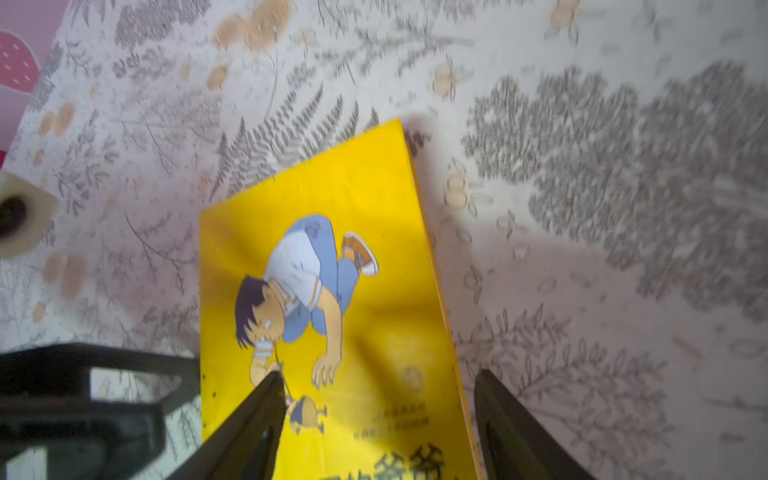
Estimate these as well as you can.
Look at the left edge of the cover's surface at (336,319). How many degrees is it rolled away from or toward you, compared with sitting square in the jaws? away by 23 degrees
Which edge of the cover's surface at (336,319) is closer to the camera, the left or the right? right
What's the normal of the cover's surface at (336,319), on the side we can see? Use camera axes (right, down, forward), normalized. [-0.36, -0.11, -0.93]
